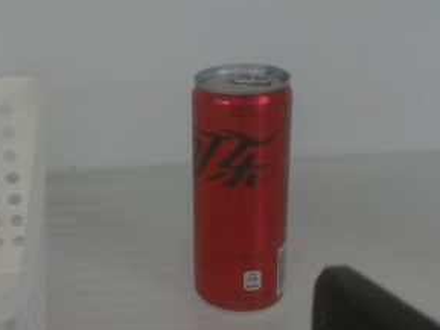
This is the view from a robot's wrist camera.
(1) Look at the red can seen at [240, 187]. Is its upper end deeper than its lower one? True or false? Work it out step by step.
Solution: Ends: upper [242, 64]; lower [238, 311]
Axis, lower to upper (right, down, forward): x=0.00, y=-0.88, z=-0.48
Result: false
